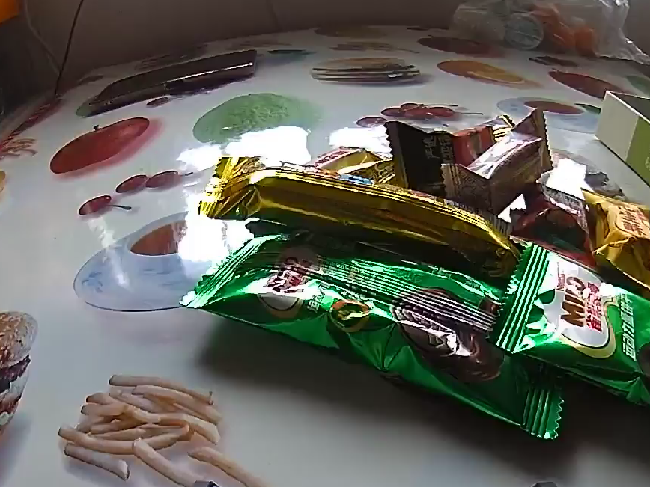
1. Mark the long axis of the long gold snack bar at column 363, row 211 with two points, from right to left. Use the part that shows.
column 517, row 258 and column 207, row 176
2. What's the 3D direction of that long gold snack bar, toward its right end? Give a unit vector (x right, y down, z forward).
[0.96, 0.26, -0.15]
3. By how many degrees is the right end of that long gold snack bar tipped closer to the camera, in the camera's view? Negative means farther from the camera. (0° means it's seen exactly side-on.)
6
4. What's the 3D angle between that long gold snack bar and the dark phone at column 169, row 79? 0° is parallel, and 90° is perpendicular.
24 degrees
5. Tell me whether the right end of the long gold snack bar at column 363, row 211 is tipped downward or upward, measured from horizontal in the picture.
downward
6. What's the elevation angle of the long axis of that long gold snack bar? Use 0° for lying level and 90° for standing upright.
10 degrees
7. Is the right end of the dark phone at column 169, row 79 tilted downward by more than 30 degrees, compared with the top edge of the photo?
no
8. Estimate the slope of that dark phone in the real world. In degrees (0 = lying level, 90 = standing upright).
1 degree
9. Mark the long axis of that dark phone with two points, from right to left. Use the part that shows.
column 257, row 62 and column 84, row 105
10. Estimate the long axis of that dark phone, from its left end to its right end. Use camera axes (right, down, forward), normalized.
[0.99, -0.12, 0.02]
